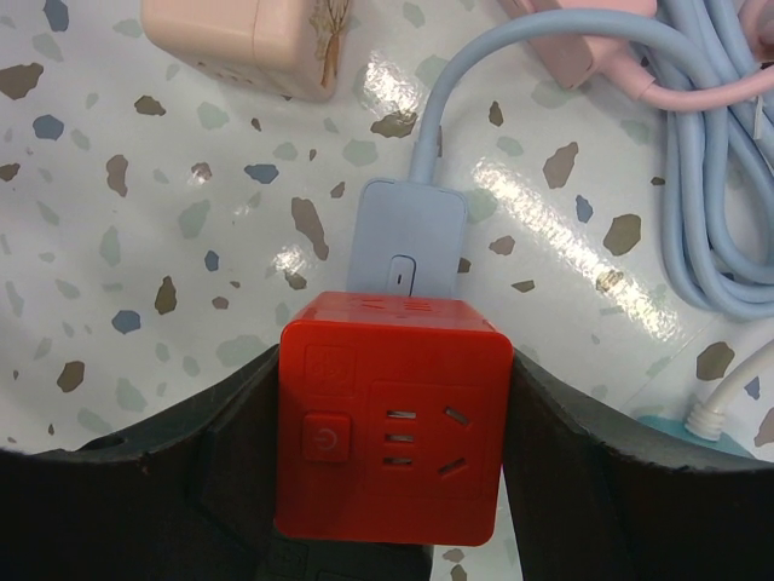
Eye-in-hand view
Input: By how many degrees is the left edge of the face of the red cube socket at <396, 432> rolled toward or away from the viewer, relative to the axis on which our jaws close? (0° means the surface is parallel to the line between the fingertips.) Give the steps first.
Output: Normal (right, down, forward): (-0.01, 0.04, -1.00)
Line between the fingertips: (1.00, 0.00, -0.02)
Result: 0°
